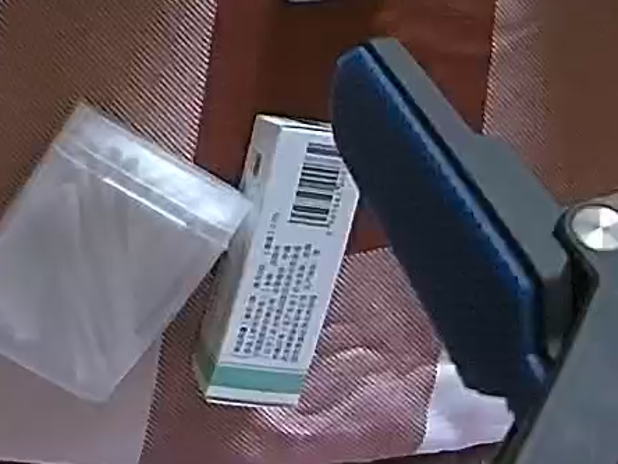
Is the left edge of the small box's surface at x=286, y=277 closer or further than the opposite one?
Closer
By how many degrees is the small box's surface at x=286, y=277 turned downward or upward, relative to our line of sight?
Down by 16 deg
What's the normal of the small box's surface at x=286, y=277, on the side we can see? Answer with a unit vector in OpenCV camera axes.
x=0.28, y=0.21, z=-0.94
